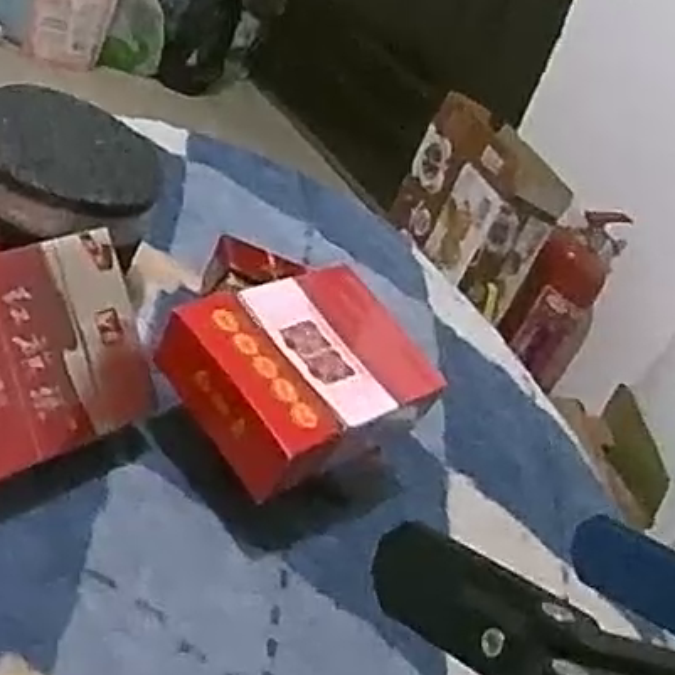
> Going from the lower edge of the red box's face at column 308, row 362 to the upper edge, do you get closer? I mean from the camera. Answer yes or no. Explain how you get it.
Normal (right, down, forward): (0.50, -0.67, -0.55)
Result: no
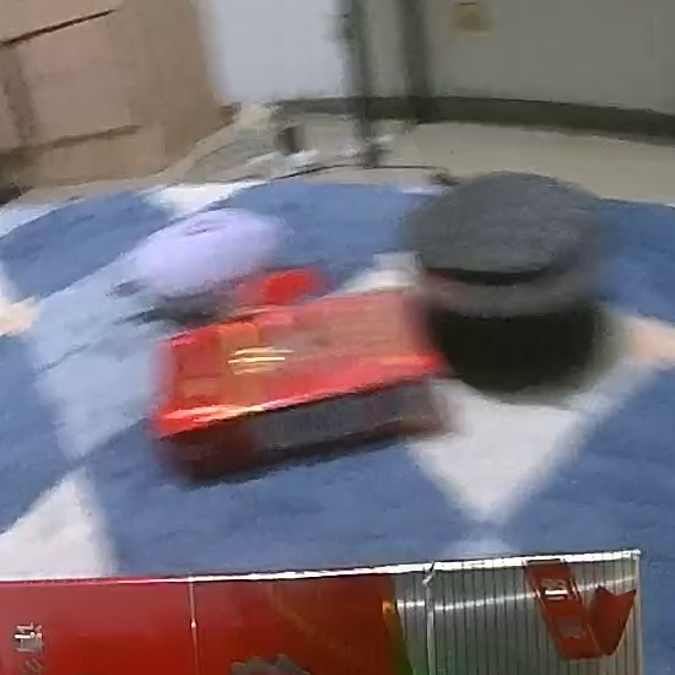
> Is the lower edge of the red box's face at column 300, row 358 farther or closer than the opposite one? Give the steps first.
Normal (right, down, forward): (-0.12, -0.78, -0.62)
Result: closer
